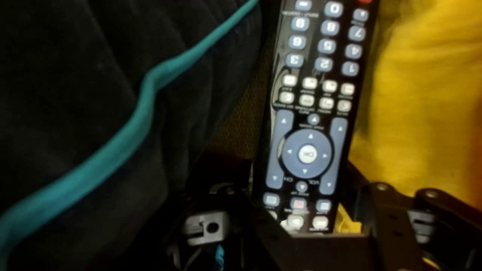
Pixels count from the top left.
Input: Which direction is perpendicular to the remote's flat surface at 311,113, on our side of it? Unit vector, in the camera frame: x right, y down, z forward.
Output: [-0.04, 0.14, -0.99]
